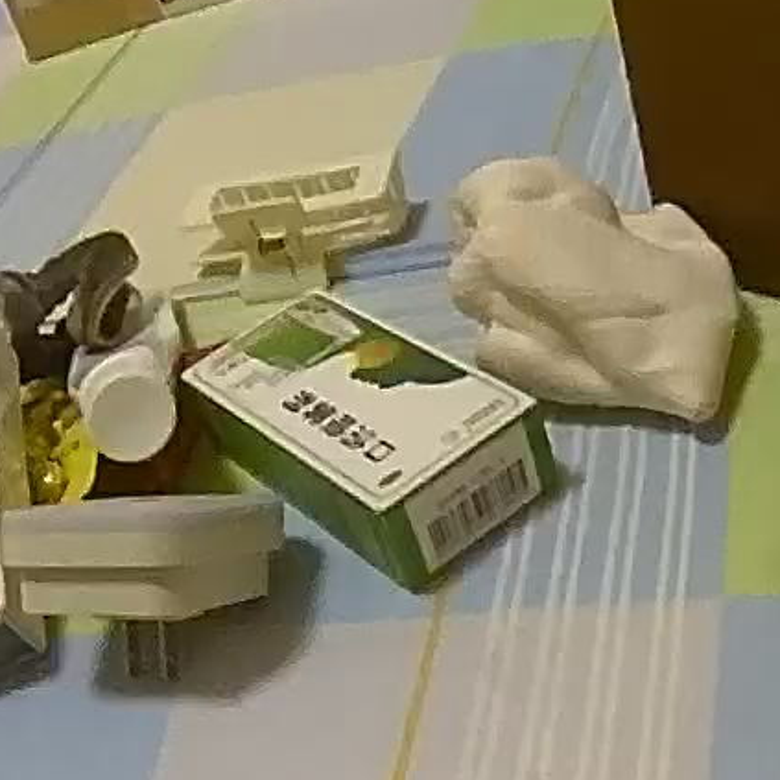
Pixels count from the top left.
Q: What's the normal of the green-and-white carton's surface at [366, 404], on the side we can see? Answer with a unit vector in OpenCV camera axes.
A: [-0.27, -0.79, -0.55]
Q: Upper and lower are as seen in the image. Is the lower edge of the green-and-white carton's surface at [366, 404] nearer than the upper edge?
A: yes
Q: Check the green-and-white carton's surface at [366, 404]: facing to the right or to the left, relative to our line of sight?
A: left
